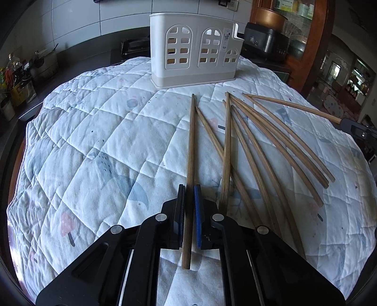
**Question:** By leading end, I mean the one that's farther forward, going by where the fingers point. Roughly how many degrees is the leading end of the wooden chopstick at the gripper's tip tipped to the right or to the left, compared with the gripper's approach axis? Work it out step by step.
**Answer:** Ends: upper <193, 93>; lower <186, 269>
Axis, lower to upper (right, down, forward): x=0.04, y=-0.79, z=0.61
Fingers: x=0.00, y=-0.27, z=0.96
Result: right by 3 degrees

